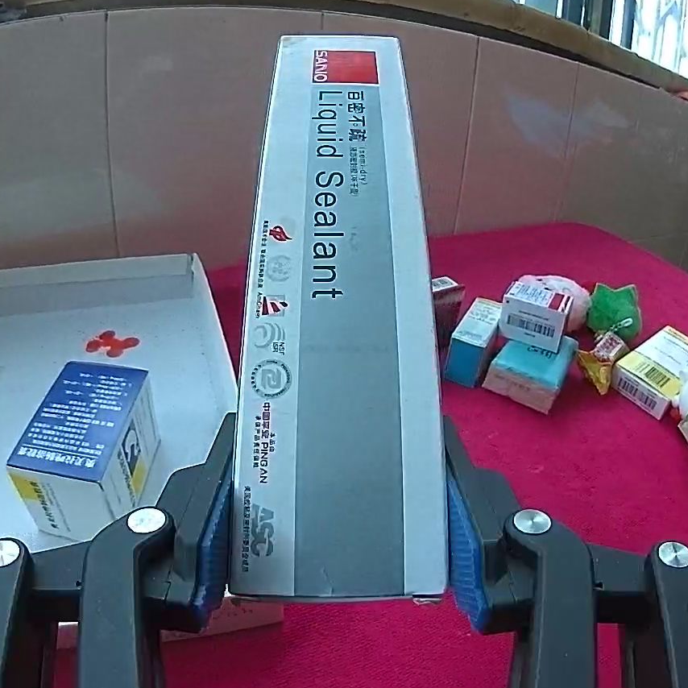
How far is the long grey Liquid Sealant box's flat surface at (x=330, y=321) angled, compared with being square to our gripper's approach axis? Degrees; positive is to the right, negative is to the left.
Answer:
3
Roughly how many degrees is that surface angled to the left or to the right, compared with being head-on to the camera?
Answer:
To the right by 3°
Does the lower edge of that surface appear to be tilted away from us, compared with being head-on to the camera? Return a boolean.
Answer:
False
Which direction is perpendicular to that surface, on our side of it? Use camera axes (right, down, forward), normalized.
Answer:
x=0.07, y=-0.37, z=-0.93
